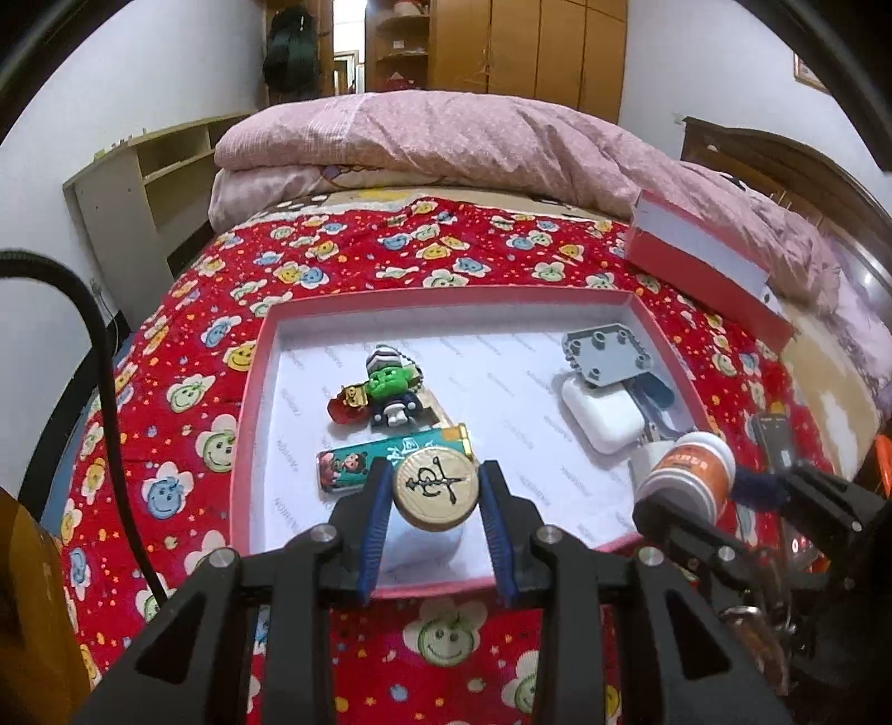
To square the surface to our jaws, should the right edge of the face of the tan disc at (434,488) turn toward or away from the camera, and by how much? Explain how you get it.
Normal (right, down, forward): [0.09, -0.62, -0.78]
Line between the fingertips: [1.00, 0.01, 0.05]
Result: Turn it 2° toward the camera
